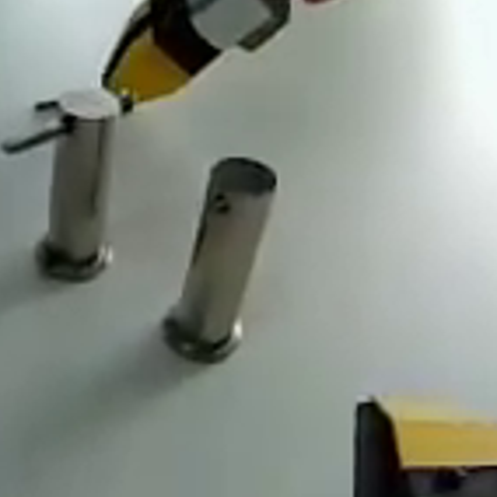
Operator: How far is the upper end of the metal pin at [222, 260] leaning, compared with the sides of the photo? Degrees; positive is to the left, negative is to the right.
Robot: -16
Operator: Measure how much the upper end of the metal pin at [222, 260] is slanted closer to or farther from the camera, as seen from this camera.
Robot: 41 degrees closer
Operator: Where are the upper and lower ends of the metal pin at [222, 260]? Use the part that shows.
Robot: [250, 160] and [191, 359]
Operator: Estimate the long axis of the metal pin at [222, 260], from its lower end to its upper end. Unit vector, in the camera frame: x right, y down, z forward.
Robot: (0.22, -0.75, -0.63)
